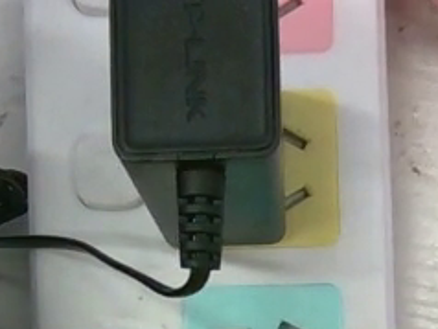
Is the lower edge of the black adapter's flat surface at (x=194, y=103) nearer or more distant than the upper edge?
Nearer.
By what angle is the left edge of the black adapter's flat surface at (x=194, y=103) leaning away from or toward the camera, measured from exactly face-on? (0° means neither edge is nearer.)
5° away.
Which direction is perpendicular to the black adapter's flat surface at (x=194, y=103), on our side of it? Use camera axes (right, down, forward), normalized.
x=-0.06, y=-0.40, z=-0.91
